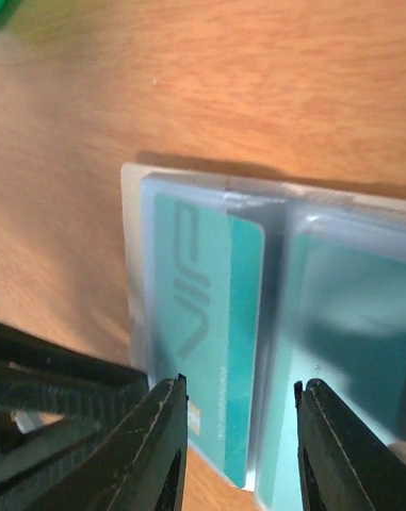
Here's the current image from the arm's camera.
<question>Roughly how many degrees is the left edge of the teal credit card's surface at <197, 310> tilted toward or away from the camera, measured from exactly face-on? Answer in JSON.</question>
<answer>{"direction": "away", "degrees": 60}</answer>
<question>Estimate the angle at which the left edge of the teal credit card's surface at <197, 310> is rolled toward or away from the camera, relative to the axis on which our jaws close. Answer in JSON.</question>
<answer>{"direction": "away", "degrees": 52}</answer>
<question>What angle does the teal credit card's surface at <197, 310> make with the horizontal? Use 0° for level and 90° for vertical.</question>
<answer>7 degrees</answer>
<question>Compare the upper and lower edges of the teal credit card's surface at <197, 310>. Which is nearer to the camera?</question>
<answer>the upper edge</answer>
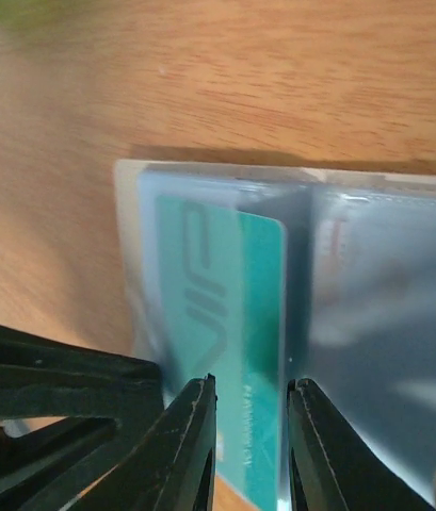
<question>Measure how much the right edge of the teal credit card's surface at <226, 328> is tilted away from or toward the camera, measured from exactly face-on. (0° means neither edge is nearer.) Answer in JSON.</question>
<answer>{"direction": "toward", "degrees": 51}</answer>
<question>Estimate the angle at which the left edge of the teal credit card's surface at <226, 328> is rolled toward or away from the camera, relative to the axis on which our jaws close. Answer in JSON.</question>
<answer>{"direction": "away", "degrees": 45}</answer>
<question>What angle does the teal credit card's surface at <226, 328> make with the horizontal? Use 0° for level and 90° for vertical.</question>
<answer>4 degrees</answer>
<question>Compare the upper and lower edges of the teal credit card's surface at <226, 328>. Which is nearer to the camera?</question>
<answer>the upper edge</answer>
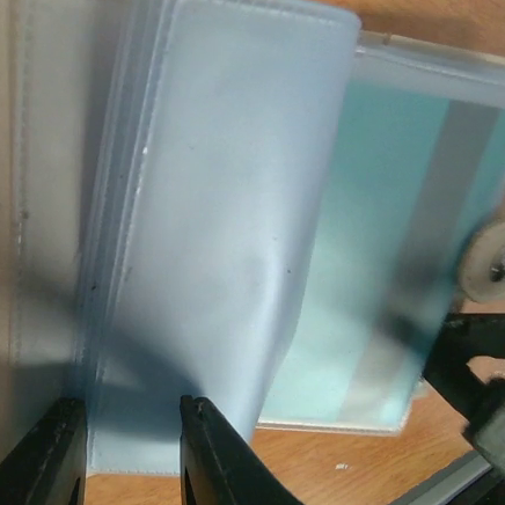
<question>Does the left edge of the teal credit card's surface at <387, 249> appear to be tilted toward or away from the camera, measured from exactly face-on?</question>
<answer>toward</answer>
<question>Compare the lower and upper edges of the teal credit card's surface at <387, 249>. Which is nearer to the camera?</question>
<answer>the upper edge</answer>
